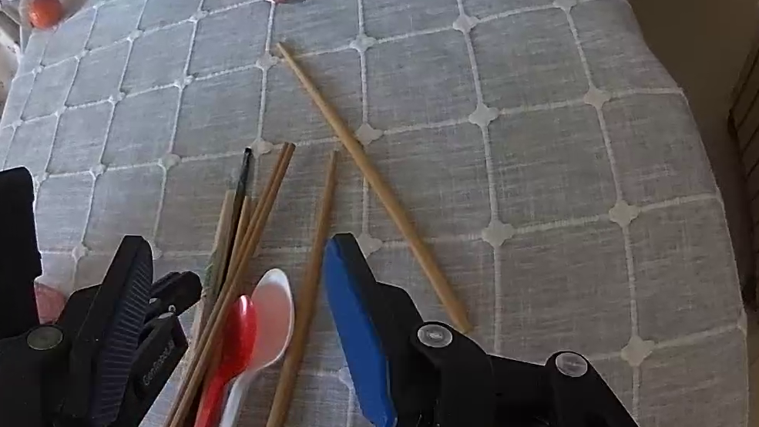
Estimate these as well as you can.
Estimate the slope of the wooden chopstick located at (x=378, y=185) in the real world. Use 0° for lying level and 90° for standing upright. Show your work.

Ends: lower (x=470, y=330); upper (x=279, y=43)
Axis, upper to lower (right, down, forward): [0.50, 0.77, -0.40]
Up: [-0.22, -0.33, -0.92]
Result: 0 deg

